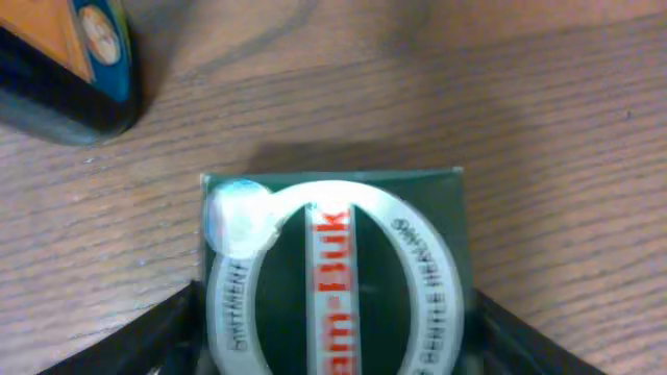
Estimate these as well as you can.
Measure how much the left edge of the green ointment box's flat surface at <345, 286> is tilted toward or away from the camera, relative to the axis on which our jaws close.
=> toward by 2 degrees
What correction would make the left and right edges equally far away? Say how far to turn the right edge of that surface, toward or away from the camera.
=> turn it toward the camera by 4 degrees
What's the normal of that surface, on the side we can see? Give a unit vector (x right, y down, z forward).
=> [0.04, -0.14, -0.99]
